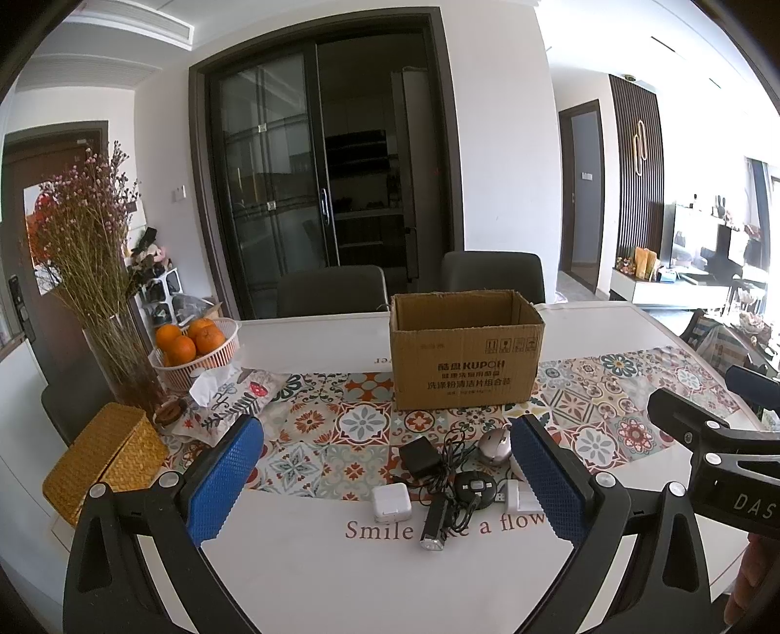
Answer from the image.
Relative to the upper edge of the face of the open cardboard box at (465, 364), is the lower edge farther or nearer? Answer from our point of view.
farther
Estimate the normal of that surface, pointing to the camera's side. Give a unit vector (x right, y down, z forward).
x=-0.04, y=0.45, z=-0.89
